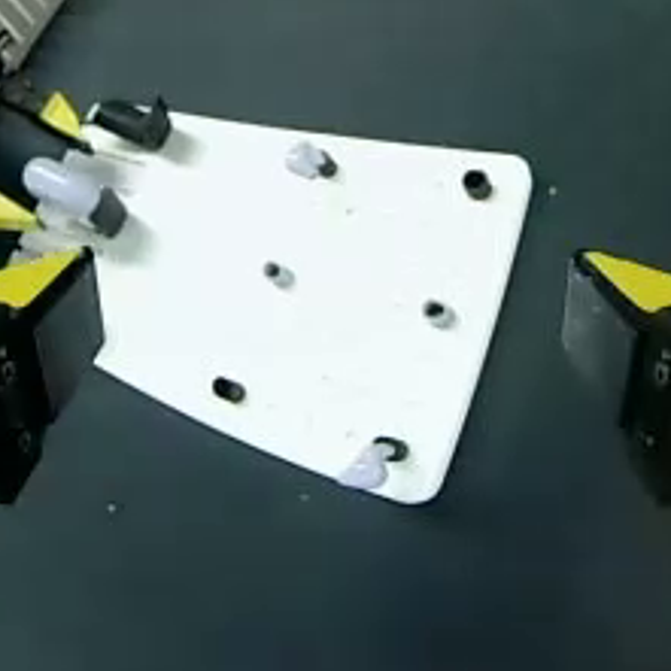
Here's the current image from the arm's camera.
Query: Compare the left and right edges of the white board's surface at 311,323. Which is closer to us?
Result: the right edge
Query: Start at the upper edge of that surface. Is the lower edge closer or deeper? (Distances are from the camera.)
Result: closer
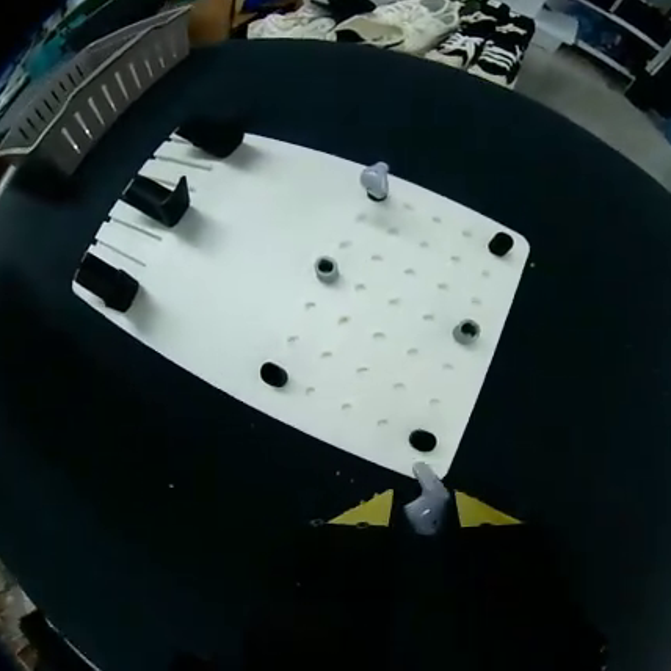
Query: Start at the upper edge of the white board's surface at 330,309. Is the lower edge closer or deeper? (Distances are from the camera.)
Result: closer
